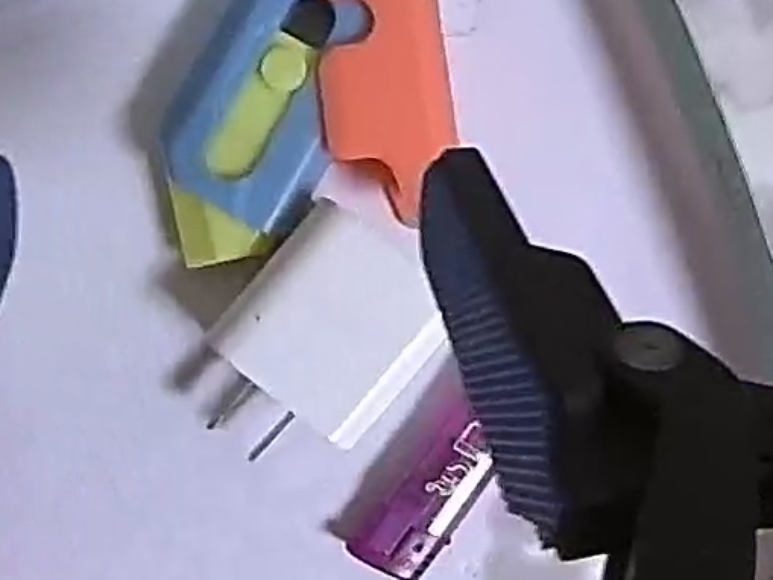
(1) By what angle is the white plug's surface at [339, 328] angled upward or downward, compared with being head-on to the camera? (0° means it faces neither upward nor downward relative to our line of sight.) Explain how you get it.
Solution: Normal (right, down, forward): (0.16, 0.05, -0.99)
Result: downward by 5 degrees
